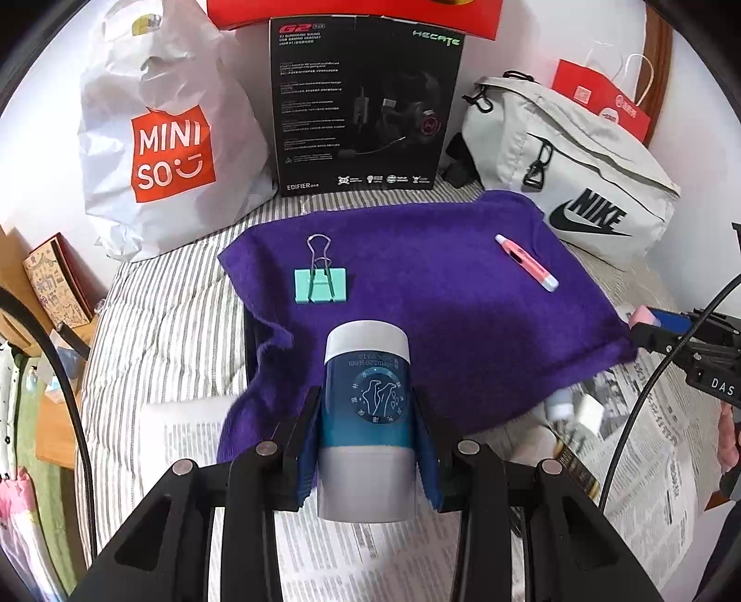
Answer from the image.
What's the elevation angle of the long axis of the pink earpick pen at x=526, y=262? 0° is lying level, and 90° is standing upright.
0°
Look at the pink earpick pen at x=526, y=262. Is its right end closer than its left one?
yes
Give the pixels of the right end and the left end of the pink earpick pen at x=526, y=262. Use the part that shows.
x=556, y=289 and x=496, y=235
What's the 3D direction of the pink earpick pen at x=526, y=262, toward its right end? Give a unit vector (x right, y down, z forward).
(0.55, 0.67, -0.50)
